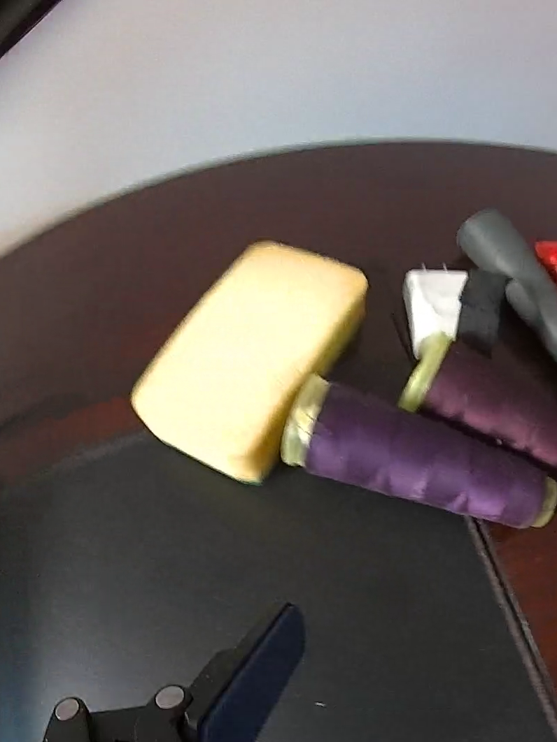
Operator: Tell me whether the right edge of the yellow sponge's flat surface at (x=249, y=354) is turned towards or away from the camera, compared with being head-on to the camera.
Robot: towards the camera
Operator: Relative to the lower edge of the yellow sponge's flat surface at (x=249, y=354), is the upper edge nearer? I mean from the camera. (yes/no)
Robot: no
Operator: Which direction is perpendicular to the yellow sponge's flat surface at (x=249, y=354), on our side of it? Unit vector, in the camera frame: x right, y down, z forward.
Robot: (-0.13, -0.54, -0.83)
